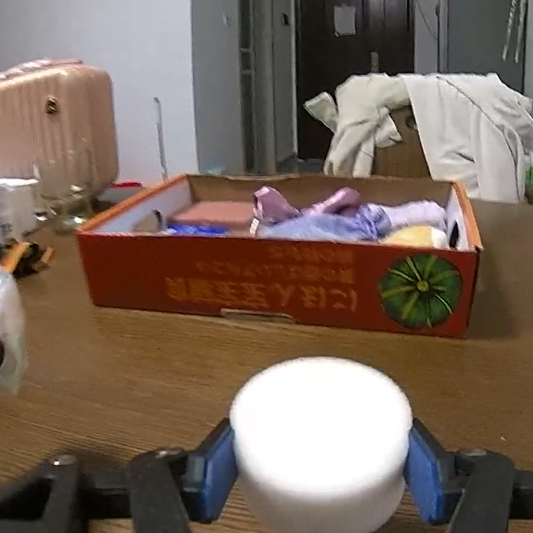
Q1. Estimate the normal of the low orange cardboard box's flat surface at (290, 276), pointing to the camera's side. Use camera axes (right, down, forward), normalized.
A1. (-0.29, 0.42, -0.86)

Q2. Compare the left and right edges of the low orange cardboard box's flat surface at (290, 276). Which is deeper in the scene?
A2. the left edge

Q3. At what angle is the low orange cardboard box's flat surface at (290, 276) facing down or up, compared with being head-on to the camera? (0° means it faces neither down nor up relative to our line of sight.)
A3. down by 27°

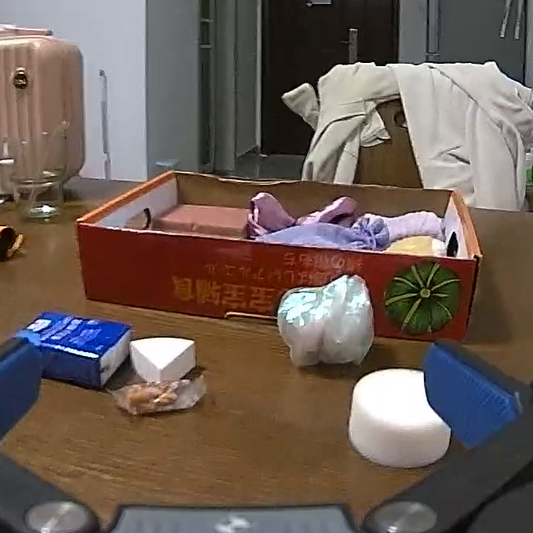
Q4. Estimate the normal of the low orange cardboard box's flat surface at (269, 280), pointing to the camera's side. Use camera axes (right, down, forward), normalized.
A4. (-0.22, 0.39, -0.89)

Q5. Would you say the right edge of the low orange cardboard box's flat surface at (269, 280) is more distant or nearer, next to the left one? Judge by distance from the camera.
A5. nearer

